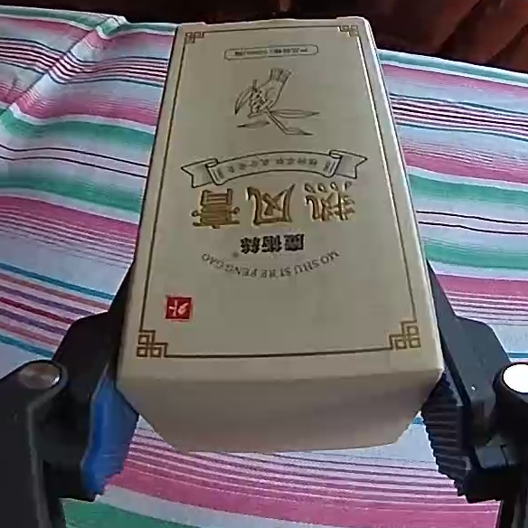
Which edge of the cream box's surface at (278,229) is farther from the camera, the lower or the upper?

upper

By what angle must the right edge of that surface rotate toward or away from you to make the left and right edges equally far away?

turn it 3 deg away from me

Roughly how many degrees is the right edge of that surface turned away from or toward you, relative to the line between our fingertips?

2 deg toward

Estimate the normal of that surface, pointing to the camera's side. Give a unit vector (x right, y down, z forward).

x=-0.06, y=-0.52, z=-0.85

